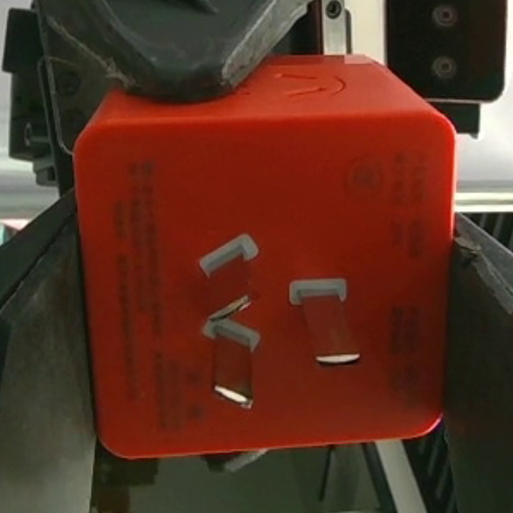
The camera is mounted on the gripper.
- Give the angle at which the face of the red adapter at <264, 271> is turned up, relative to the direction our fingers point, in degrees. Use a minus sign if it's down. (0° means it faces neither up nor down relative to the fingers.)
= 38
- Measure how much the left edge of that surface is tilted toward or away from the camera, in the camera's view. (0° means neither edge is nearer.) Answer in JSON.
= {"direction": "toward", "degrees": 4}
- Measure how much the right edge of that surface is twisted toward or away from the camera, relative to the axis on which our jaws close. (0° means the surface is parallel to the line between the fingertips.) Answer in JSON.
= {"direction": "away", "degrees": 6}
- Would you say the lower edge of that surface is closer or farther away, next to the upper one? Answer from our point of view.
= farther away
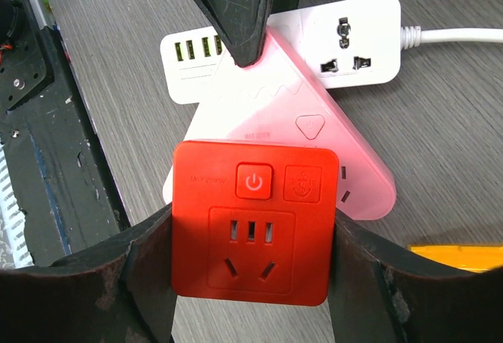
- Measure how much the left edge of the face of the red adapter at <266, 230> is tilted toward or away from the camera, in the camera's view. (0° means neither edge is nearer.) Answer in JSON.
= {"direction": "away", "degrees": 1}
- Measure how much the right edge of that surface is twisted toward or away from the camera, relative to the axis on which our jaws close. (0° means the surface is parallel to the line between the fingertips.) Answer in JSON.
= {"direction": "toward", "degrees": 2}
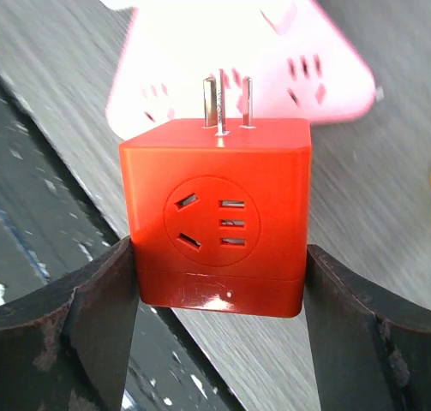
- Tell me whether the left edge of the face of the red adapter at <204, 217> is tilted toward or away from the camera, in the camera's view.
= away
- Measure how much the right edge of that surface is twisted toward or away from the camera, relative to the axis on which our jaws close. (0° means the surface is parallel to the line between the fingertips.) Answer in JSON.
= {"direction": "toward", "degrees": 10}
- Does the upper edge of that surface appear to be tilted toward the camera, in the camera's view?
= yes
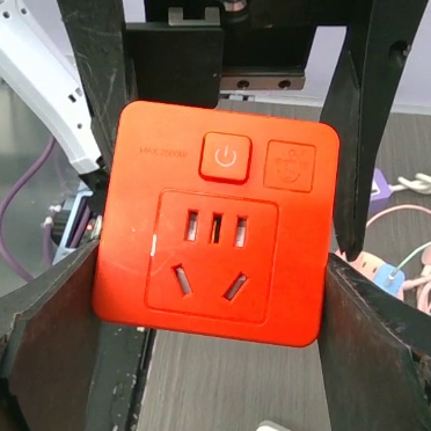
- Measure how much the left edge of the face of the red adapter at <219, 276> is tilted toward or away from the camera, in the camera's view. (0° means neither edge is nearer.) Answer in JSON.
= {"direction": "none", "degrees": 0}
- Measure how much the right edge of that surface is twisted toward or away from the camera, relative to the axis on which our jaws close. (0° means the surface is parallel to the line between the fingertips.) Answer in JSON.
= {"direction": "none", "degrees": 0}
